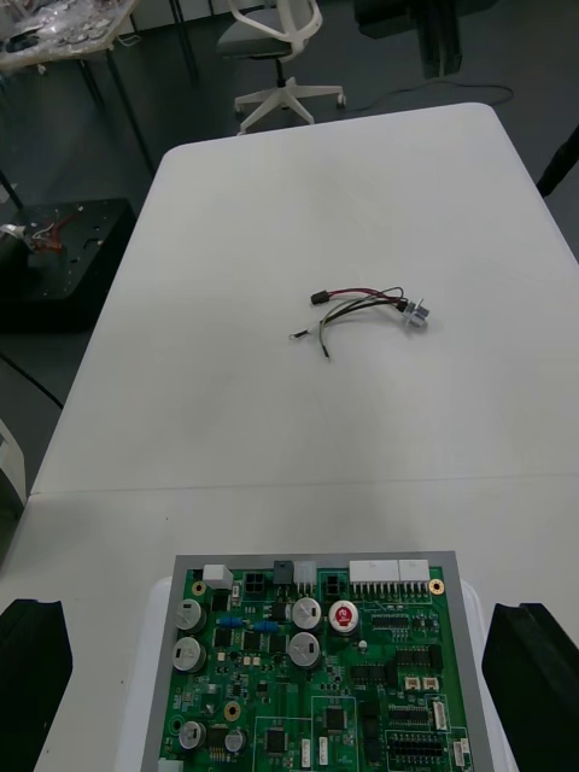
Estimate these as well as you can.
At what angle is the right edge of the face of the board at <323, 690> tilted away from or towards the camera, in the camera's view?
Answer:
5° towards the camera
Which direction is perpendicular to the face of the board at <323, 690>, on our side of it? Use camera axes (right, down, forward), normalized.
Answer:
x=-0.16, y=-0.57, z=-0.80
